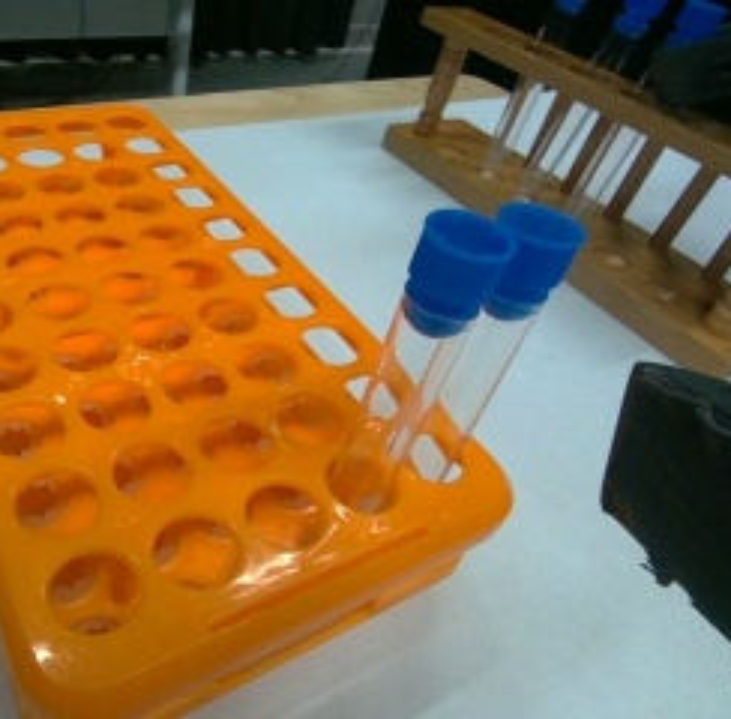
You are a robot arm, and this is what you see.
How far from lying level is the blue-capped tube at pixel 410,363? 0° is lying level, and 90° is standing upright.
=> 88°
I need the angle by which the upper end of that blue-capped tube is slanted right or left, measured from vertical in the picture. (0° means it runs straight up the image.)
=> Right by 25°
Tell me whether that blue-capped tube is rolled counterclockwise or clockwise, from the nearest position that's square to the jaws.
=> Clockwise
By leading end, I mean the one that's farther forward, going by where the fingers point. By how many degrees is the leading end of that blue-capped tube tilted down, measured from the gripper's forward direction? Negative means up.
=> 63
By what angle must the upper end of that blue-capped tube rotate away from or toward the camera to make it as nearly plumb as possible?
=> Turn it away from the camera by 2°
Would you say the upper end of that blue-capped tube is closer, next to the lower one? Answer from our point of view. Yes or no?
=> Yes
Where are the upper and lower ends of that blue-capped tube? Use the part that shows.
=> 479,215 and 344,505
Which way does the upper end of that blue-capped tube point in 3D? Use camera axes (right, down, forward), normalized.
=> x=0.27, y=-0.71, z=-0.65
